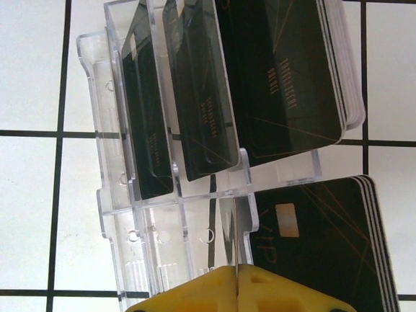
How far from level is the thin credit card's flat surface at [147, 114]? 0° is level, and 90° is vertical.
48°
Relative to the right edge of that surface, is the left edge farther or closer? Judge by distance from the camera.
farther
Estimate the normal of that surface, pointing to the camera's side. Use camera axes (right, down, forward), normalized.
(-0.77, 0.03, -0.64)
